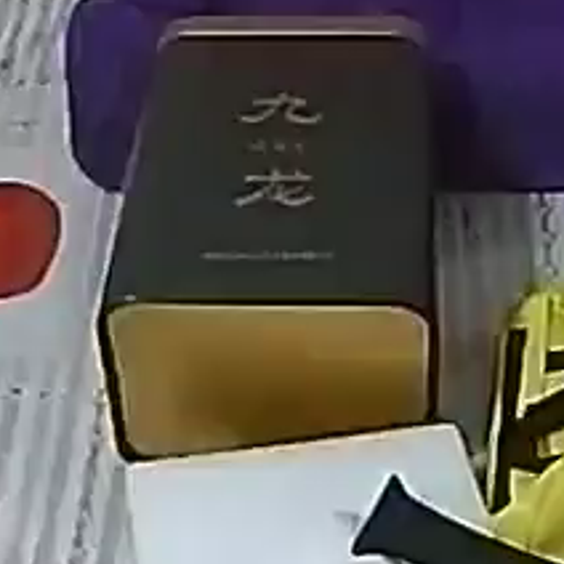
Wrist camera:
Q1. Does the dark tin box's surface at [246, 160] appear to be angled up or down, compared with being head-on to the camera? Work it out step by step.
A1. Normal (right, down, forward): x=-0.05, y=-0.73, z=-0.68
Result: up

